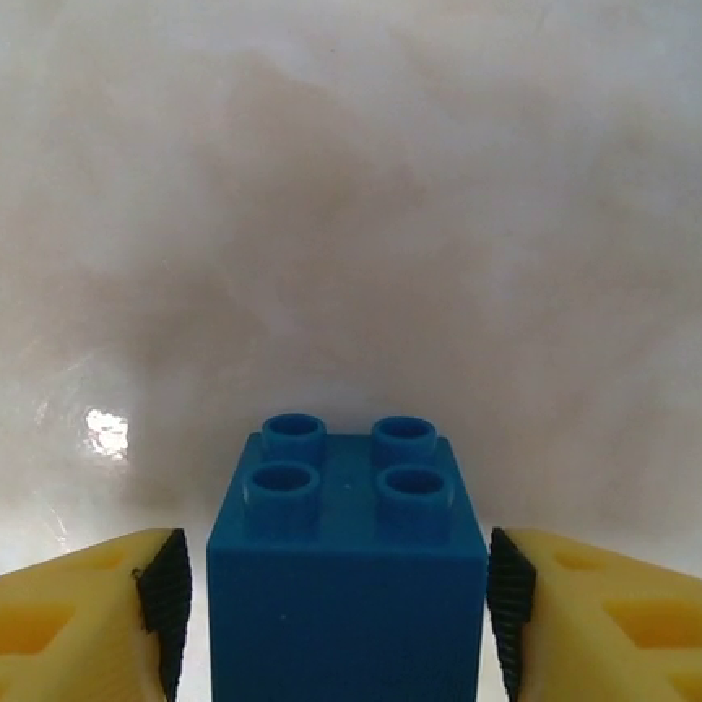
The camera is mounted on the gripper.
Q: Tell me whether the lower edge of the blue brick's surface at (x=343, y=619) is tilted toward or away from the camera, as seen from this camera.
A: away
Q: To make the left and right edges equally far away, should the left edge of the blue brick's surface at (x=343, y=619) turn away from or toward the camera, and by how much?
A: turn it 1 degree away from the camera
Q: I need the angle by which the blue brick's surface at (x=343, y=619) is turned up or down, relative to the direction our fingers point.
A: 15 degrees up
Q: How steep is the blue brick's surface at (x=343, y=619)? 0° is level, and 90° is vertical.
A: 3 degrees
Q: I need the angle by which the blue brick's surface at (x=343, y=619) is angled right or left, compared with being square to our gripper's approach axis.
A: 0 degrees
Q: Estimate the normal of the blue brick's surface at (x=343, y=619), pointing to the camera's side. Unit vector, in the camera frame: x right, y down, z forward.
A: (0.03, 0.24, -0.97)
